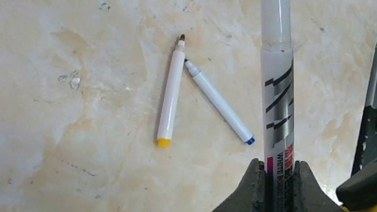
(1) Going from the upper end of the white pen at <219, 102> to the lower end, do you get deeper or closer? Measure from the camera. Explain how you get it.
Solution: Ends: lower <252, 143>; upper <185, 60>
Axis, upper to lower (right, down, forward): (0.63, 0.77, 0.13)
Result: deeper
